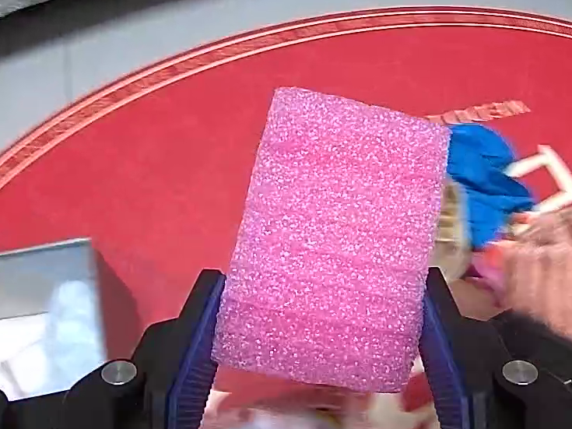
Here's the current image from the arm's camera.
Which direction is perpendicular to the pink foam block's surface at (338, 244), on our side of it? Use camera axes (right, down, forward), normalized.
x=0.03, y=-0.16, z=-0.99
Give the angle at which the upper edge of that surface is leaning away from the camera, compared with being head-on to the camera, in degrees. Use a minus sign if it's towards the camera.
6
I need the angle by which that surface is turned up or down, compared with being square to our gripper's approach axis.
up by 31°
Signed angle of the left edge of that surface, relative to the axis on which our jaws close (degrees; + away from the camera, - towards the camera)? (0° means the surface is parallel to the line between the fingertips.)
-5
